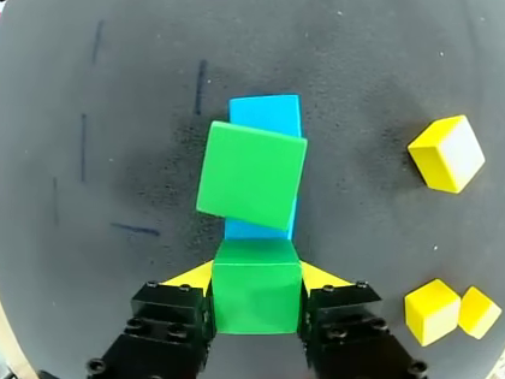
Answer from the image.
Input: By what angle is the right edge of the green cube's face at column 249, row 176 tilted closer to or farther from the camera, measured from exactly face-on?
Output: Closer to the camera by 5 degrees
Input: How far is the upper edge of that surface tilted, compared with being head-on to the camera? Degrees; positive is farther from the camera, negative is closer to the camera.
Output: -5
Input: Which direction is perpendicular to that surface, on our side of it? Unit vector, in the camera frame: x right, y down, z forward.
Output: x=-0.08, y=0.14, z=-0.99
